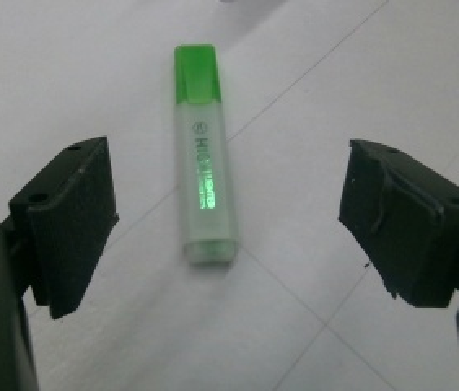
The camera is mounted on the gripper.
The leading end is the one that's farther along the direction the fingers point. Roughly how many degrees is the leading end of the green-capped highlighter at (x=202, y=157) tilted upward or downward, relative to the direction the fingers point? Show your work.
Ends: upper (x=194, y=45); lower (x=210, y=262)
Axis, lower to upper (right, down, forward): [-0.10, -0.93, 0.36]
Fingers: [-0.07, -0.30, 0.95]
Result: 51° up.
